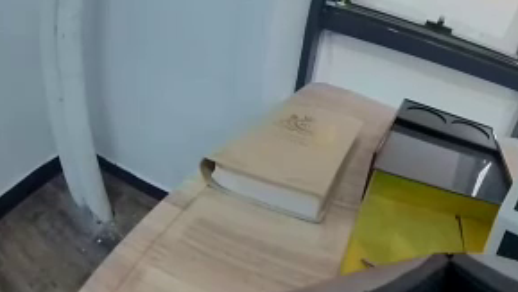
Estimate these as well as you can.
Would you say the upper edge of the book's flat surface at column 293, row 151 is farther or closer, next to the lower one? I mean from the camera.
Farther.
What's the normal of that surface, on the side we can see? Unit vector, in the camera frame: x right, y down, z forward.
(0.00, -0.84, -0.54)
